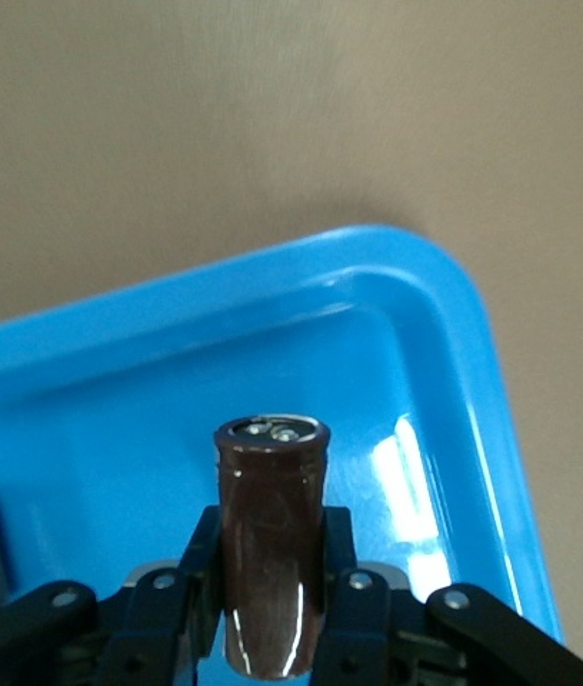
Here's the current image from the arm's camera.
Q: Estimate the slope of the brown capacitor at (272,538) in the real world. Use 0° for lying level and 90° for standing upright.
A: 1 degree.
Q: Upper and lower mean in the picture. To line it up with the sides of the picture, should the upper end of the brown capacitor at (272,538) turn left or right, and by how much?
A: 0 degrees.
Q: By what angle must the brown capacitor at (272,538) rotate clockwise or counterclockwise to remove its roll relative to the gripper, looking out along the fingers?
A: Turn it 2 degrees counterclockwise.
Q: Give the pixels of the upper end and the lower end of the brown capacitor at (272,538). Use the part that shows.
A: (273,415) and (271,679)
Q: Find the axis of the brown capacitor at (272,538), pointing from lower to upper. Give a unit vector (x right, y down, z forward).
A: x=0.01, y=-1.00, z=-0.07
